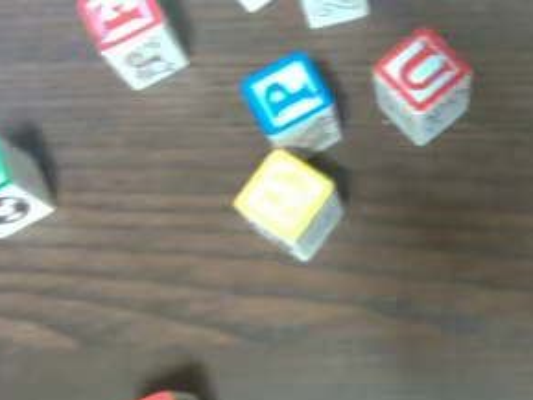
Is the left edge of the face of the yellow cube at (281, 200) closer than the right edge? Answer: no
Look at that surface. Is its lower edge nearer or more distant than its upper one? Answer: nearer
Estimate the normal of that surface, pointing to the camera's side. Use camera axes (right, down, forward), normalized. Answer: x=-0.26, y=-0.33, z=-0.91
